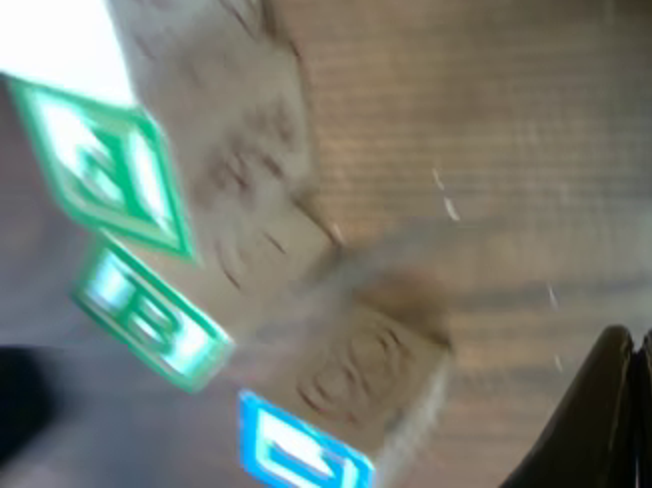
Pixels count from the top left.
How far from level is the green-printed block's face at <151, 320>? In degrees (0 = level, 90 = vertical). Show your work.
Normal (right, down, forward): x=-0.60, y=0.57, z=-0.57
Up: x=-0.61, y=0.56, z=-0.56
Result: 1°
